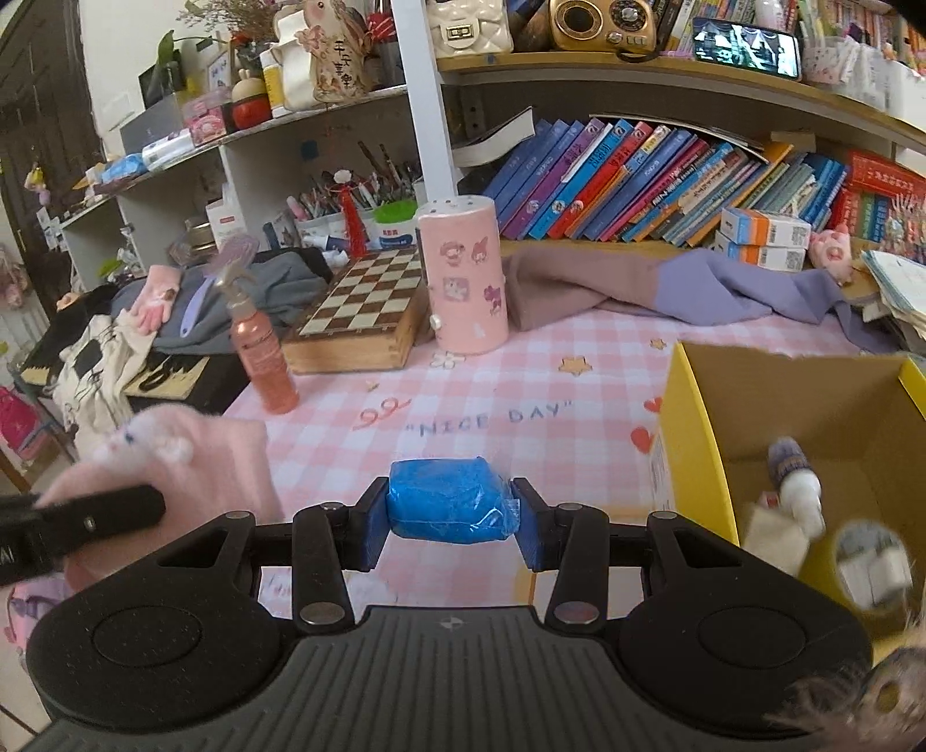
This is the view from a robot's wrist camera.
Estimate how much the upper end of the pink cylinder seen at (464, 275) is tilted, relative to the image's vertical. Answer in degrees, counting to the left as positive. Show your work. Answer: Ends: upper (454, 197); lower (474, 354)
Result: 7
